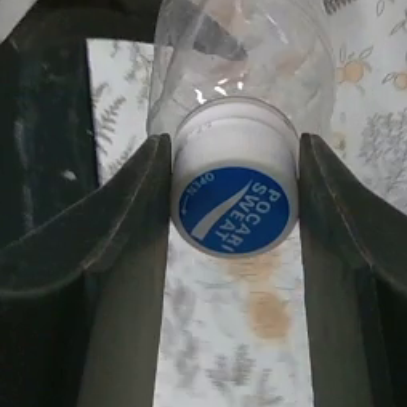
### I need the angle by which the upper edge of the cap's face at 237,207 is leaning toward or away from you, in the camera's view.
toward by 35°

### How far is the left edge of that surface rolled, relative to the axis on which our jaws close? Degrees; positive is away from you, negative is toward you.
0

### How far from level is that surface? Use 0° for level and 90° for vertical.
40°

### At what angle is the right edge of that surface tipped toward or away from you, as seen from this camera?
toward by 1°

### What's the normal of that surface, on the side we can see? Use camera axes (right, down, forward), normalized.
(-0.07, 0.57, -0.82)

